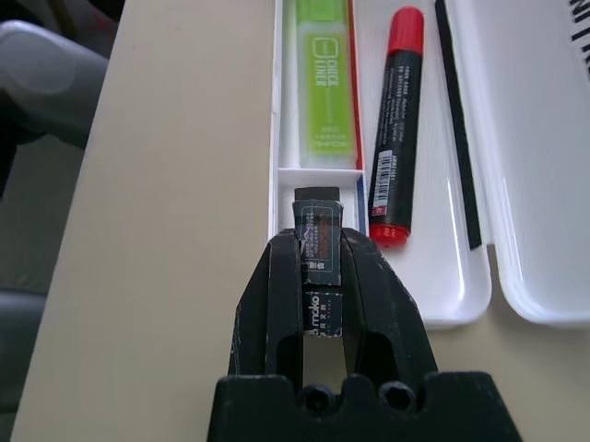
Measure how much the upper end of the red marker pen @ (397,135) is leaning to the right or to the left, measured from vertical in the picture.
5 degrees right.
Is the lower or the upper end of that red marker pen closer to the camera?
Lower.
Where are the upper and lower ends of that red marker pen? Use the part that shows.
(408,7) and (387,246)
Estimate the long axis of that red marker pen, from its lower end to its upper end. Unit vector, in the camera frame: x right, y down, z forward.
x=0.17, y=-0.94, z=0.30
